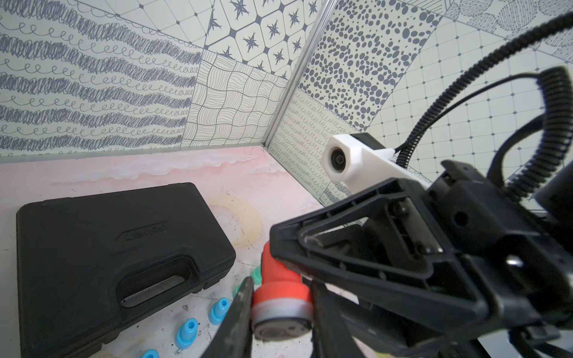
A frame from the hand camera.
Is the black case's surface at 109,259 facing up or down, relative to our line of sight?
up
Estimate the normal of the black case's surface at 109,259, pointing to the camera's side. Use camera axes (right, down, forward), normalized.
(0.46, -0.75, -0.48)
